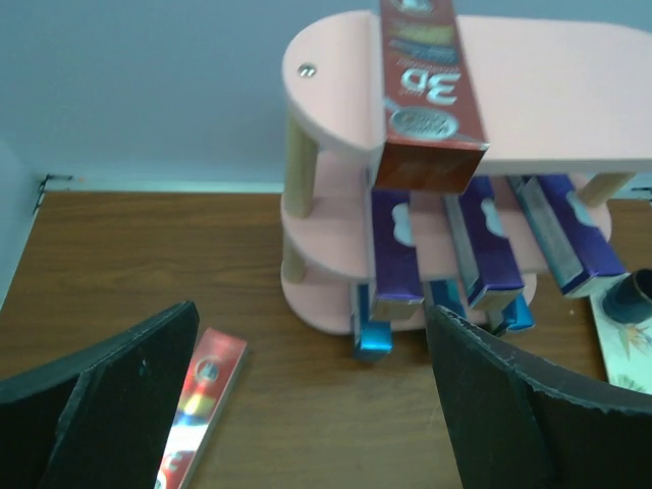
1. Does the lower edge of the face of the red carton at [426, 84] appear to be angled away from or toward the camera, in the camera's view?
toward
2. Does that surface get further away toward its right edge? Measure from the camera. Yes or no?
yes
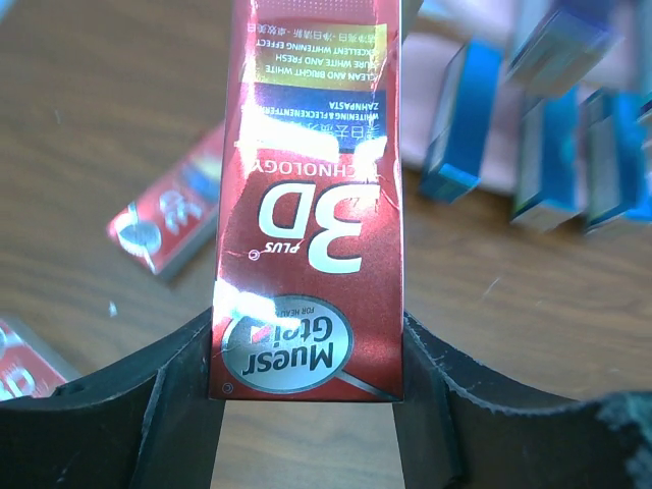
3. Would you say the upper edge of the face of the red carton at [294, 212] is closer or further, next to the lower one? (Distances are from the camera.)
further
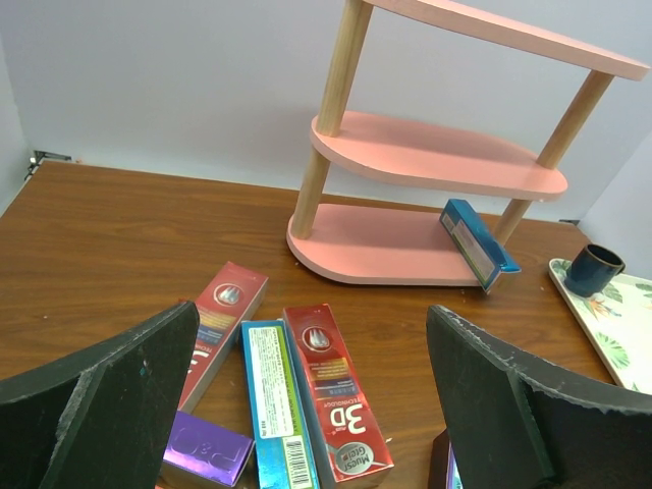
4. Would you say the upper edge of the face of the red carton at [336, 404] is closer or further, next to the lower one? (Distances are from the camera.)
further
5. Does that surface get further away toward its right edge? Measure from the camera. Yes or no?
yes
